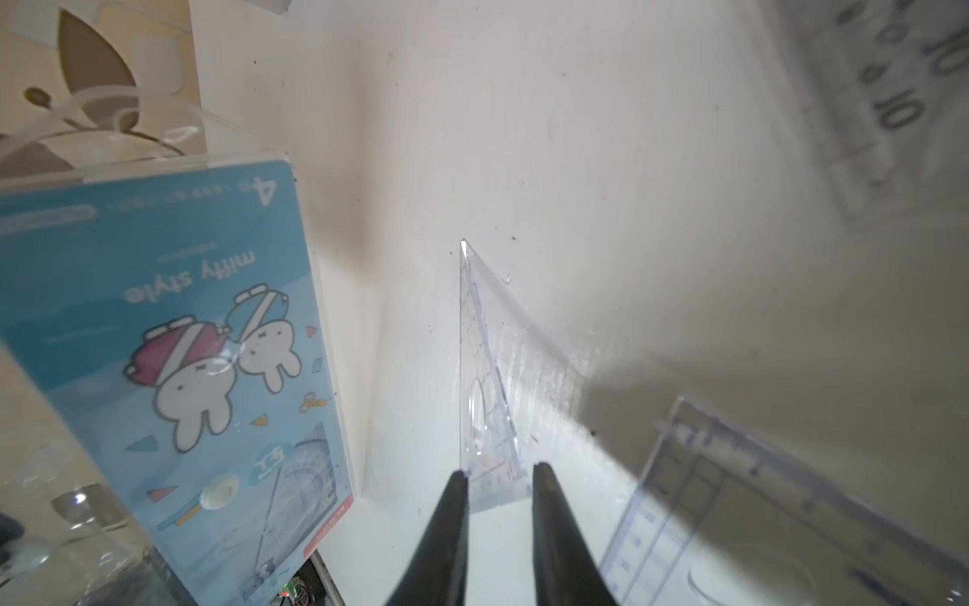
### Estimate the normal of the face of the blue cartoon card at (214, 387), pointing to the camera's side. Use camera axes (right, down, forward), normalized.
[0.76, 0.34, -0.55]

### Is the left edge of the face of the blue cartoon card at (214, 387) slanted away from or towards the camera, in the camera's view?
Towards.

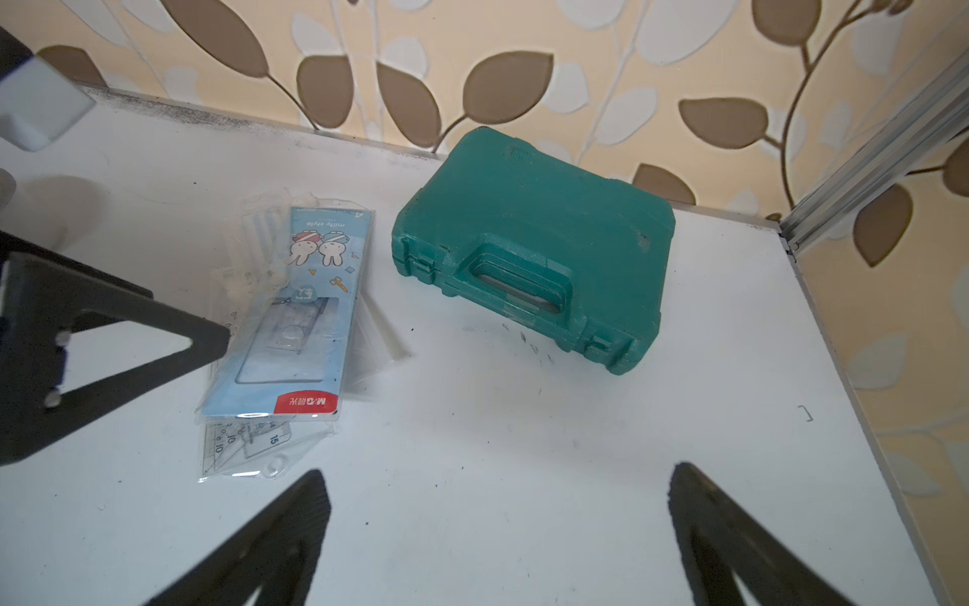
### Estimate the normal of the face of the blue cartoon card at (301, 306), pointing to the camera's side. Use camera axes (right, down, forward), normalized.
[0.11, -0.53, -0.84]

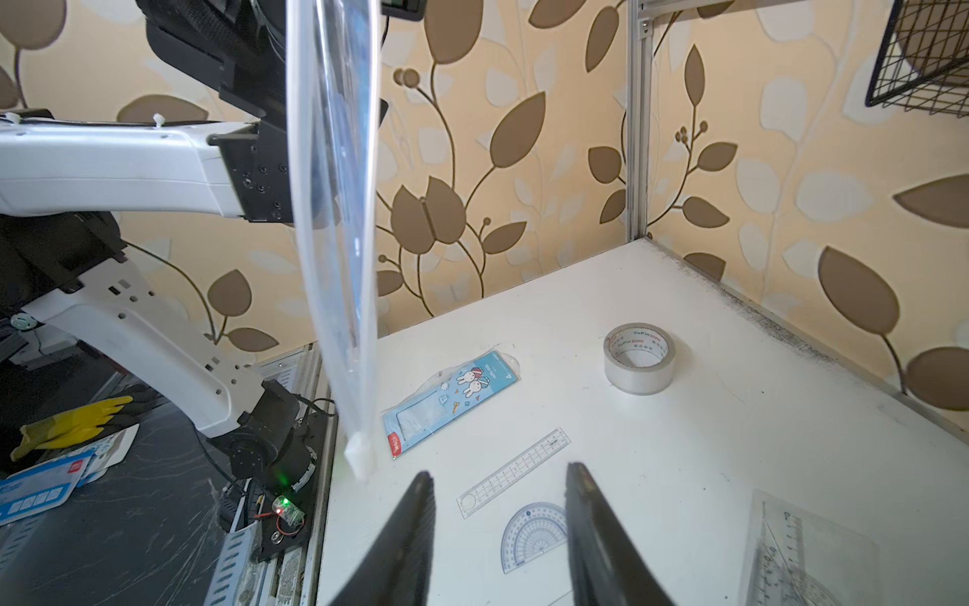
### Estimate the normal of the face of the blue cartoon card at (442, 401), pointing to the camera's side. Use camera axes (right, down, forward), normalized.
[-0.25, -0.79, -0.56]

